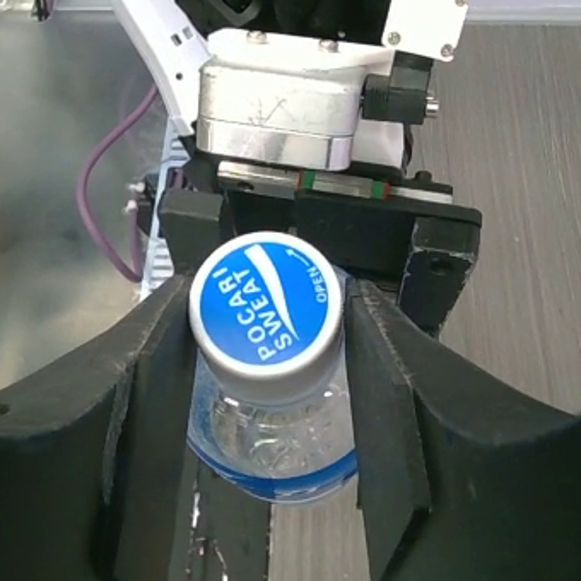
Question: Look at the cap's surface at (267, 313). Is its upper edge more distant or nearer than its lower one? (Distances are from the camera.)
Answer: more distant

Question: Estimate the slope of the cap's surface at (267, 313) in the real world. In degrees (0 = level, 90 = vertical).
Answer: 4 degrees

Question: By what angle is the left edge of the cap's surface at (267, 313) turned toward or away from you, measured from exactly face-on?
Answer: away by 5 degrees

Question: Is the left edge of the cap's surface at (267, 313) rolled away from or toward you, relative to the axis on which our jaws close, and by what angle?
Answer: away by 4 degrees

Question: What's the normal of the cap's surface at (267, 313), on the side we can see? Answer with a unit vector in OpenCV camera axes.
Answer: x=-0.06, y=-0.29, z=-0.95

